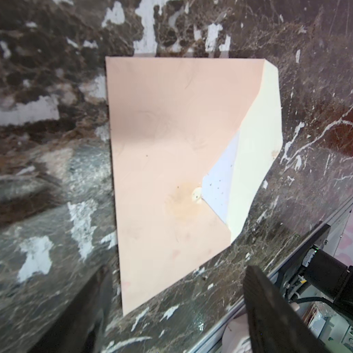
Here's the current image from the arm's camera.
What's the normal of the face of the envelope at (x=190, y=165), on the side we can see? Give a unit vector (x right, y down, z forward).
(0.60, 0.42, -0.68)
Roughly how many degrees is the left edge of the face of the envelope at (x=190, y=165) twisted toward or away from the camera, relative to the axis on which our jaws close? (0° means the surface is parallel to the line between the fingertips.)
37 deg toward
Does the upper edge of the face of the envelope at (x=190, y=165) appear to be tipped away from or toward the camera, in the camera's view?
toward
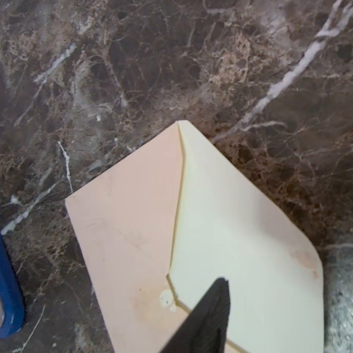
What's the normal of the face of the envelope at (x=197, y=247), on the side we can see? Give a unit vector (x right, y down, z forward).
(-0.66, 0.16, -0.74)
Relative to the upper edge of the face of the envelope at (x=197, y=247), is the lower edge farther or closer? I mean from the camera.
farther
